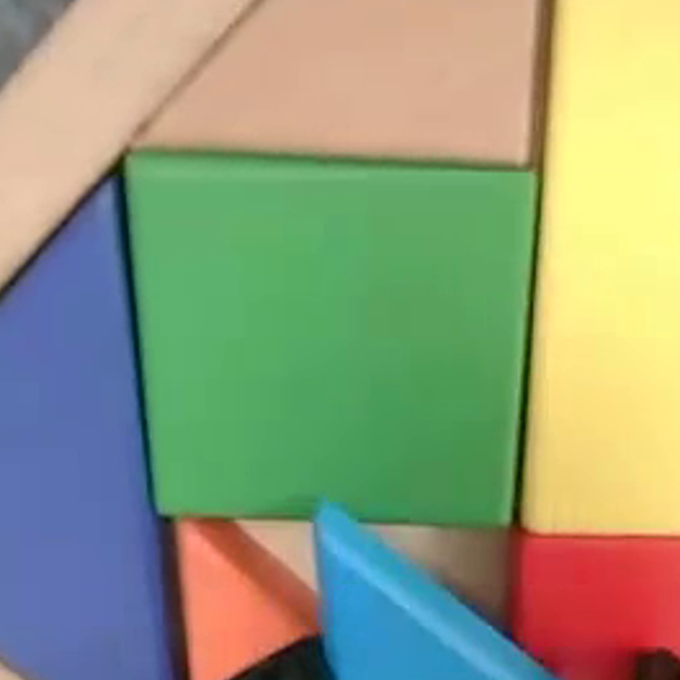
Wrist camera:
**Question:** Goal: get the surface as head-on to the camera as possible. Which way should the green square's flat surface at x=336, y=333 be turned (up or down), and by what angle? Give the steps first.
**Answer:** Normal (right, down, forward): x=-0.07, y=0.35, z=-0.93
Result: turn it up by 20°

